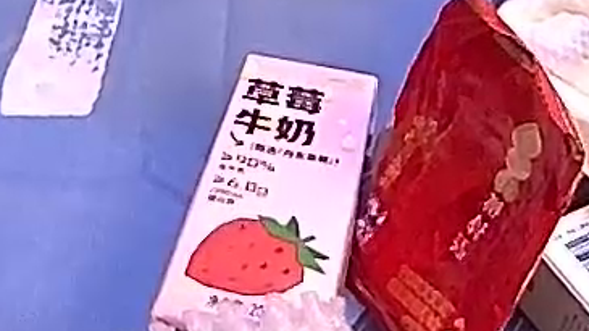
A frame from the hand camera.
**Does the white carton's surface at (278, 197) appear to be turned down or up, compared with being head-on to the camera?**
up

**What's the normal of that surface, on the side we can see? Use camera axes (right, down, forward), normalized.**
[0.09, -0.70, -0.71]

